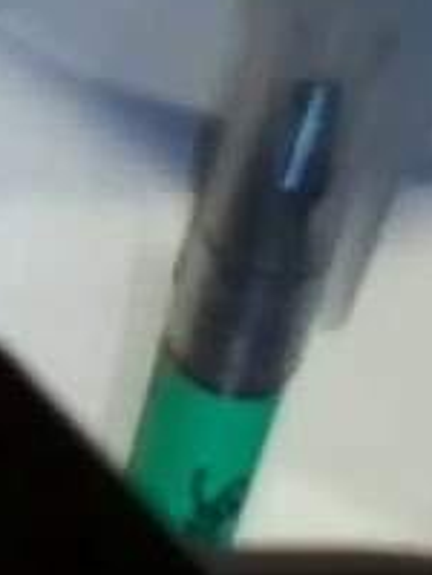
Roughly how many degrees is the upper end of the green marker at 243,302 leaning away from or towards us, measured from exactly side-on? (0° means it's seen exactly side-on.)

32° towards

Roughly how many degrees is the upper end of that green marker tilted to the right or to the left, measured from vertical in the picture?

16° right

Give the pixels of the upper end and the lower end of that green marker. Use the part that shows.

309,75 and 175,537

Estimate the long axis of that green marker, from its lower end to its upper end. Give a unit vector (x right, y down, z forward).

[0.25, -0.82, -0.52]

